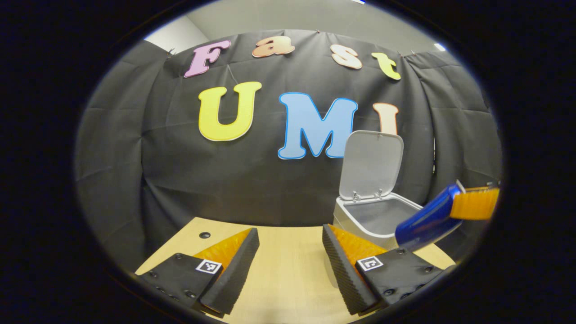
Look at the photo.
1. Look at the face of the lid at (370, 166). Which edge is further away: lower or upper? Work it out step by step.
Normal (right, down, forward): x=0.05, y=0.22, z=-0.97
Result: Lower.
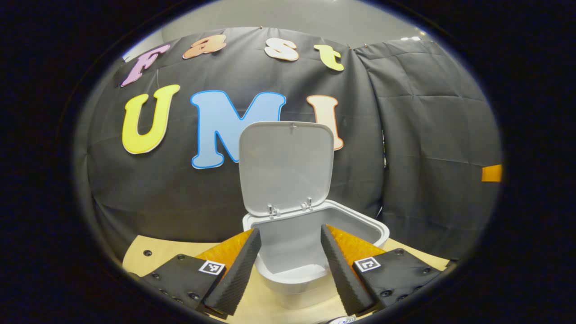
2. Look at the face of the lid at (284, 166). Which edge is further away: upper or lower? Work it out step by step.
Normal (right, down, forward): x=0.40, y=0.17, z=-0.90
Result: Lower.
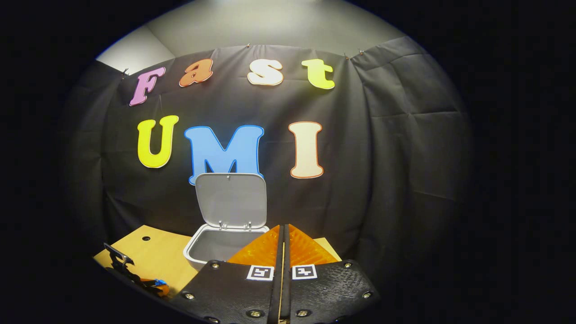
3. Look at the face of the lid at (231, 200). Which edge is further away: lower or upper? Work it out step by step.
Normal (right, down, forward): x=0.21, y=0.16, z=-0.96
Result: Lower.
